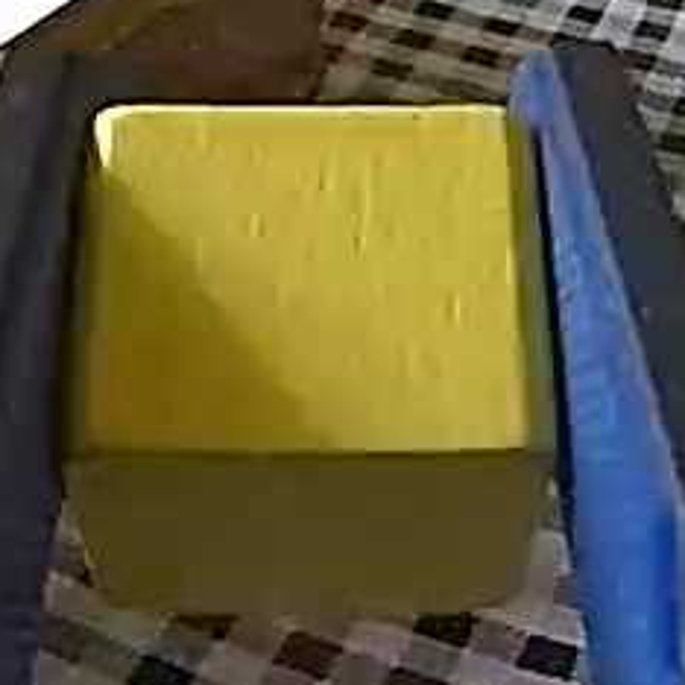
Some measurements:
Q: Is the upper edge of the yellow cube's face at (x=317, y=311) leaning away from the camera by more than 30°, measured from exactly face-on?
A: No
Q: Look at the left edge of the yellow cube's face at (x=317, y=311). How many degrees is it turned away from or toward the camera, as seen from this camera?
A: 1° toward
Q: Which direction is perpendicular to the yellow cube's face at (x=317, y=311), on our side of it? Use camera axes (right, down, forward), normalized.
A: [0.03, -0.35, -0.94]
